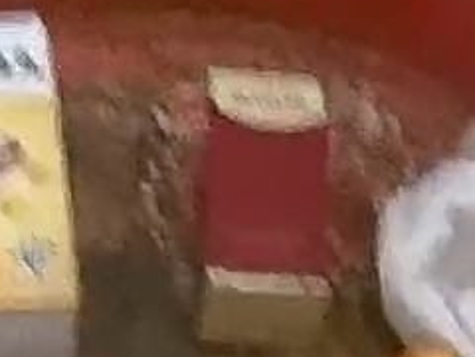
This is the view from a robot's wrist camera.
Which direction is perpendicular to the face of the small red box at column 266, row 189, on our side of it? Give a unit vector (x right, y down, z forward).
(0.12, -0.62, -0.78)
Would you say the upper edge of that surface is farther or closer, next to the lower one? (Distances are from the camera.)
farther
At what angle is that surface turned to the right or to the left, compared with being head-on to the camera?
right by 10 degrees
